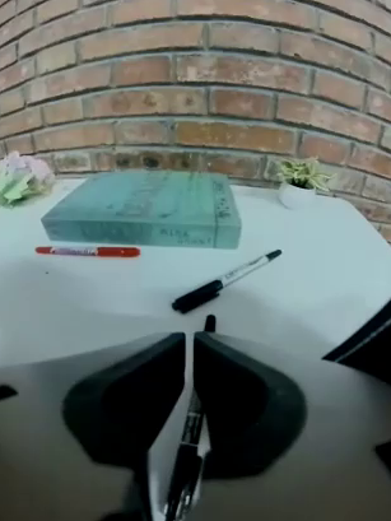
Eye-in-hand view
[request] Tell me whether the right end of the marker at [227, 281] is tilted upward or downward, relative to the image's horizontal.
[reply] Up
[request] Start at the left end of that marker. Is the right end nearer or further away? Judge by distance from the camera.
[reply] Further away
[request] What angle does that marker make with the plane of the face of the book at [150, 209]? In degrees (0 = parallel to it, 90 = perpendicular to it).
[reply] 3 degrees
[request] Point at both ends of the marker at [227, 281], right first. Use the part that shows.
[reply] [279, 249] and [173, 310]
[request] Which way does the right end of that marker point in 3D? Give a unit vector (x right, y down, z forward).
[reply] x=0.81, y=-0.36, z=0.46
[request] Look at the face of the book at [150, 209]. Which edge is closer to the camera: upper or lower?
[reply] Lower
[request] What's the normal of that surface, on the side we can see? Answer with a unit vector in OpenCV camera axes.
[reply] x=0.04, y=-0.70, z=-0.72
